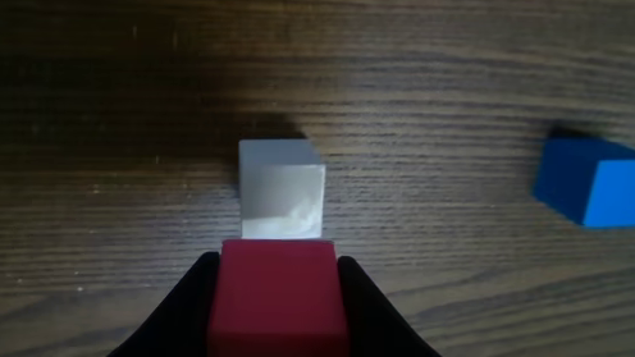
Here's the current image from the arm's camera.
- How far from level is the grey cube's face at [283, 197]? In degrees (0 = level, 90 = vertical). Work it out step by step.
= Normal (right, down, forward): x=0.16, y=0.34, z=-0.93
Up: x=0.21, y=0.38, z=-0.90
Result: 4 degrees
